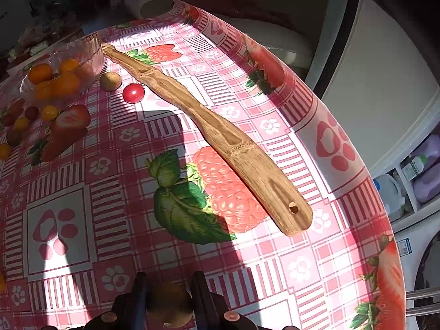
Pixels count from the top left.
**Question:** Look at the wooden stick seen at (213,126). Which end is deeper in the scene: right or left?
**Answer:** The left end.

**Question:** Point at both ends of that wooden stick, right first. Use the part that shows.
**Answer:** (305,230) and (100,47)

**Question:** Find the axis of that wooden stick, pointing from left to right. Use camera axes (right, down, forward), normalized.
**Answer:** x=0.62, y=0.68, z=-0.39

